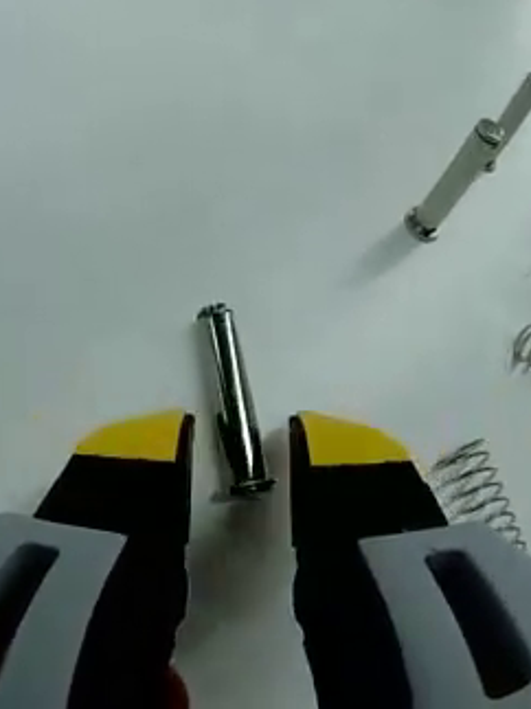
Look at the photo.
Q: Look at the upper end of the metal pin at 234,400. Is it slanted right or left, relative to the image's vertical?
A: left
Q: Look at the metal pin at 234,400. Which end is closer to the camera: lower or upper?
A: lower
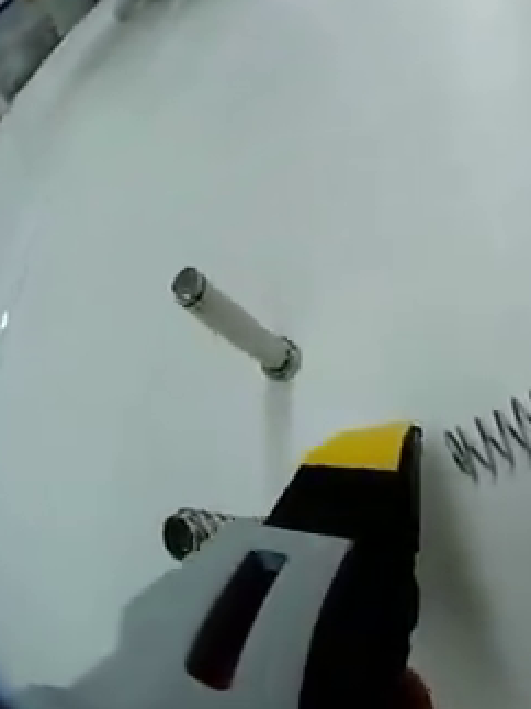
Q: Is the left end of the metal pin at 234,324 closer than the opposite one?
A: yep
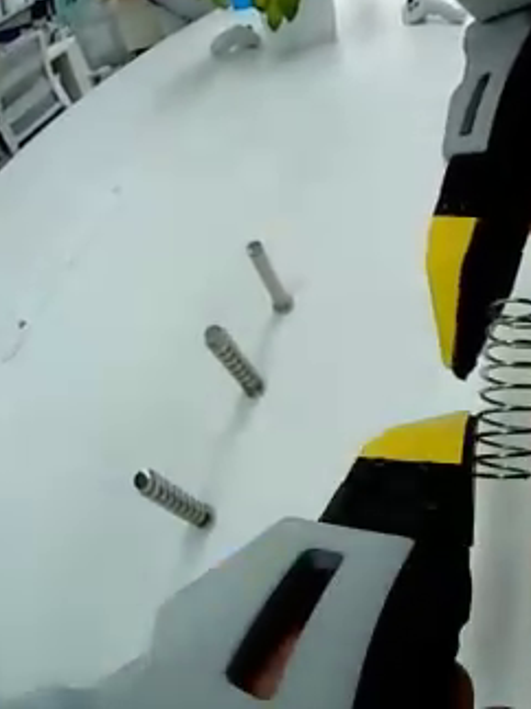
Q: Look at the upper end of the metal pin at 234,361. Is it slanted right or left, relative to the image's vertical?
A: left
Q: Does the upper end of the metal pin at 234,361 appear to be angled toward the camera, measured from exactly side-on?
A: yep
